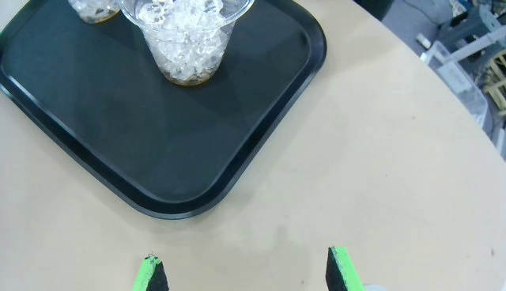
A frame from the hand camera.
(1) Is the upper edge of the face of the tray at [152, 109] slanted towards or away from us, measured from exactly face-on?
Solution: away from us
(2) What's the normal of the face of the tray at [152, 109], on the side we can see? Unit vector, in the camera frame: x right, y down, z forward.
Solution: (0.17, -0.24, -0.95)
